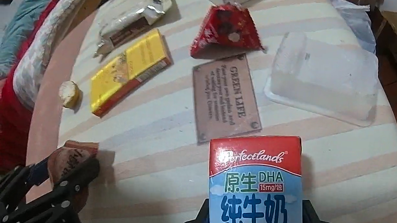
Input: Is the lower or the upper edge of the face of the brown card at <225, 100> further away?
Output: the upper edge
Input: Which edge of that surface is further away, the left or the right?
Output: the left edge
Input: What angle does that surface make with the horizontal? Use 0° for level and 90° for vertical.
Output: 1°
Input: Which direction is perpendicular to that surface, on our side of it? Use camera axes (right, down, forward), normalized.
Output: (-0.37, -0.39, -0.85)
